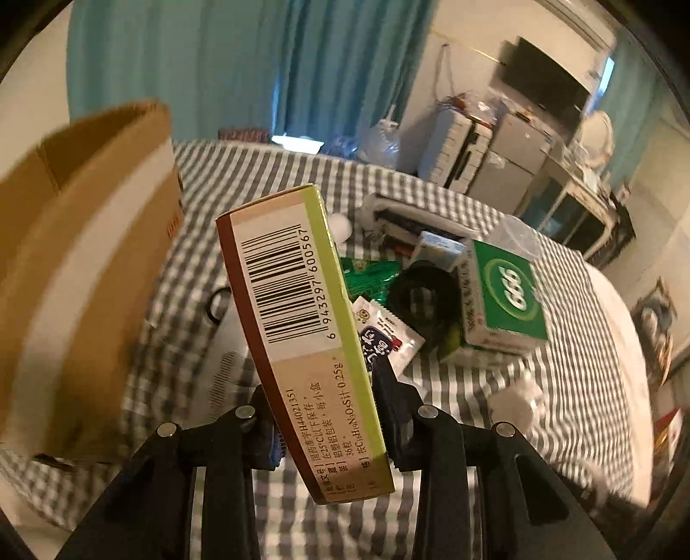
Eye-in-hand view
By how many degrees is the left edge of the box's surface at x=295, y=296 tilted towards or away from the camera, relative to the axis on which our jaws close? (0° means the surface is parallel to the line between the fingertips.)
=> Away by 1 degree
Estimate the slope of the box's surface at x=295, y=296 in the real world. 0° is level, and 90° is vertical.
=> 39 degrees
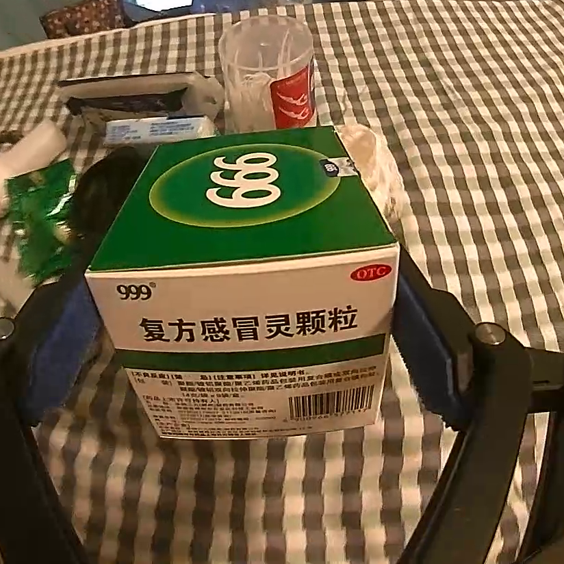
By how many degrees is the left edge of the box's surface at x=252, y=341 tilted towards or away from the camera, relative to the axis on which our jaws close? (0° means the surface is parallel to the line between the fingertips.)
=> Away by 1 degree
